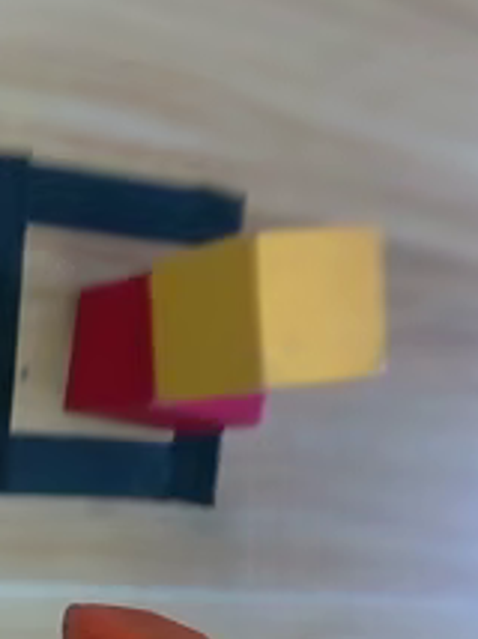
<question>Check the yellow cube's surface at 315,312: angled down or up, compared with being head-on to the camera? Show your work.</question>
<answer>Normal (right, down, forward): [0.67, -0.11, -0.73]
Result: up</answer>
